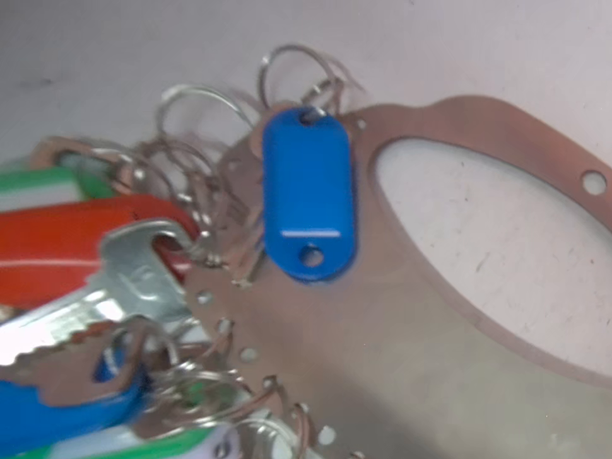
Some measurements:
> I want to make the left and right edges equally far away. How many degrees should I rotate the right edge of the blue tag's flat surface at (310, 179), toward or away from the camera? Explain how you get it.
Normal (right, down, forward): [-0.30, -0.44, -0.85]
Result: turn it away from the camera by 19°
